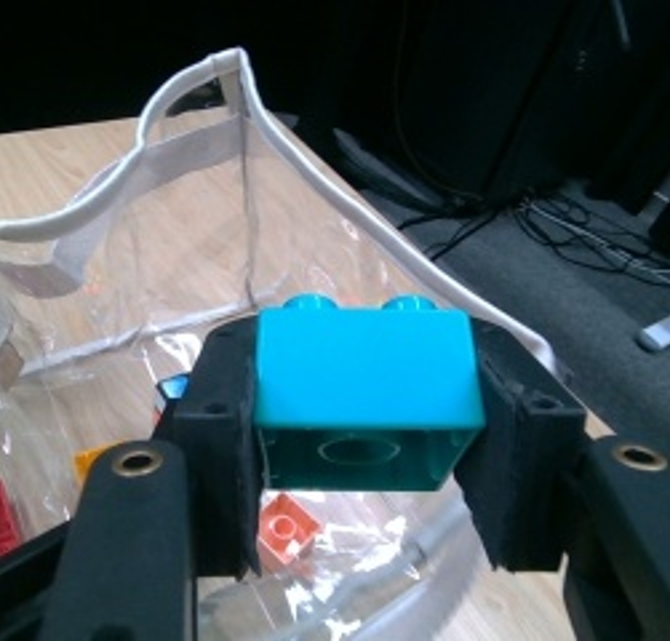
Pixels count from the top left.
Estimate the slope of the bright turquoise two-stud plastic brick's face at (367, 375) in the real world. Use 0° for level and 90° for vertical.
17°
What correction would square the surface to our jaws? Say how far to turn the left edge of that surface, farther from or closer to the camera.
turn it 2° closer to the camera
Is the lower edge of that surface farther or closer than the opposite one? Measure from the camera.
closer
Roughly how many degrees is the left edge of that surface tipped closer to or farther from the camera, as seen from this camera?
4° closer
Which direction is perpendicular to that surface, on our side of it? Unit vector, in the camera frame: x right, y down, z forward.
[0.02, -0.53, -0.85]
